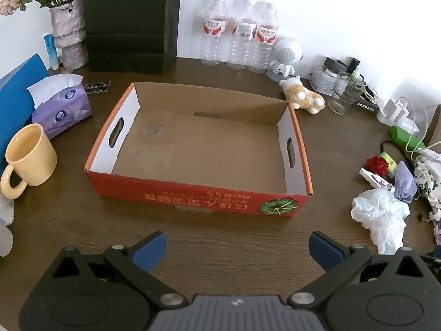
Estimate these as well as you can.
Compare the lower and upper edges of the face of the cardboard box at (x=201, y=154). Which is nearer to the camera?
lower
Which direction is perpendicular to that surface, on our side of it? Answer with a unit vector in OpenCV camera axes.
x=0.12, y=-0.60, z=-0.79
